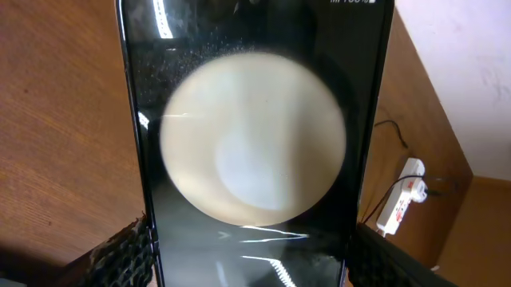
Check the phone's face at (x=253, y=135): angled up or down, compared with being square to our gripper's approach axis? Up
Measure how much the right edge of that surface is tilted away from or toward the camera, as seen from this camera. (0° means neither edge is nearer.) Away from the camera by 3°
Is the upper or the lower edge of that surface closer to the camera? The upper edge
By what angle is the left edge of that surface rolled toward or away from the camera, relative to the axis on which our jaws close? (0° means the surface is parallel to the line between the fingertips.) Toward the camera by 3°
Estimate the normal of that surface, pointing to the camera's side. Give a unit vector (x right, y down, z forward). [0.05, 0.25, -0.97]
